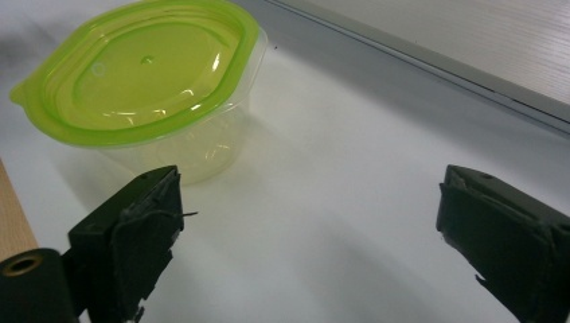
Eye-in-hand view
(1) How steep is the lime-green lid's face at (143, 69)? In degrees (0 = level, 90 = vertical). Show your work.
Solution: Normal (right, down, forward): [-0.09, -0.50, -0.86]
Up: [-0.11, -0.54, -0.83]
Result: 3 degrees
